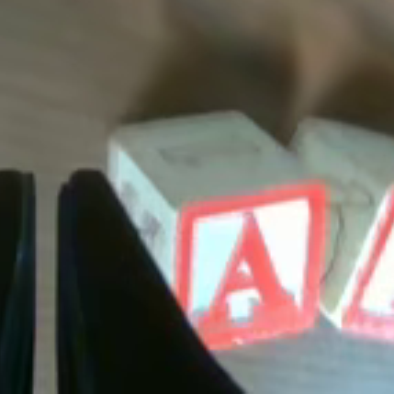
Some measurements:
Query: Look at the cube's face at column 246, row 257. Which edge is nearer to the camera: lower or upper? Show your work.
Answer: Normal (right, down, forward): [0.43, 0.47, -0.77]
Result: Upper
